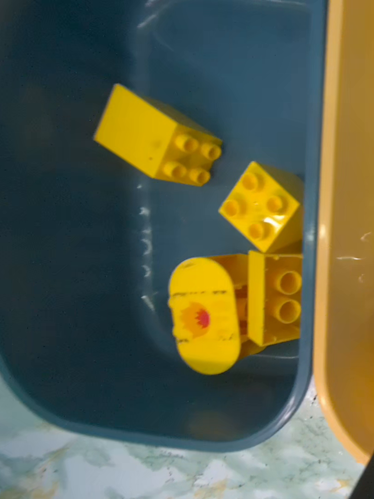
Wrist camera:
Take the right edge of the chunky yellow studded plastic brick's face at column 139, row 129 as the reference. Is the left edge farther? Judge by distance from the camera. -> Yes
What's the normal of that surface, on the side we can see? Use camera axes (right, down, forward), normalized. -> (-0.68, 0.06, -0.73)
